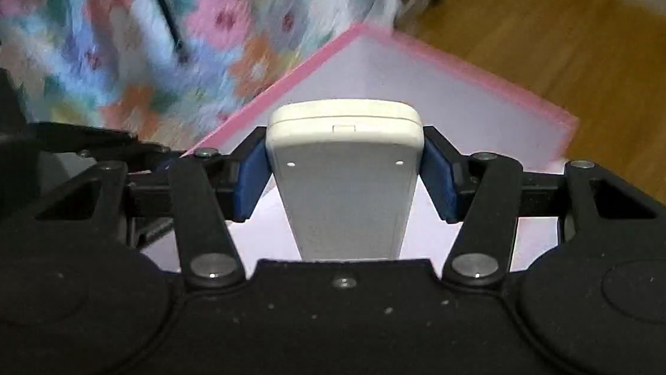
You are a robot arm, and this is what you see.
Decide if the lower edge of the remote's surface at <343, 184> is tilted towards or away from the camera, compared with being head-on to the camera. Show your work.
Normal (right, down, forward): [-0.03, 0.79, -0.61]
Result: Away

